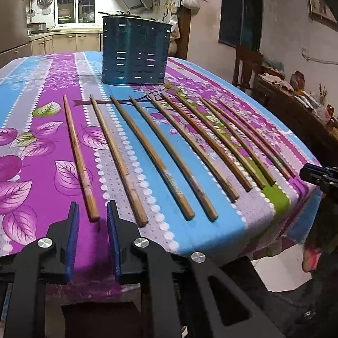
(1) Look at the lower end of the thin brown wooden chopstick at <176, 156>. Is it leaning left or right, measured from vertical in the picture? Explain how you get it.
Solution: Ends: lower <215, 219>; upper <130, 97>
Result: Right
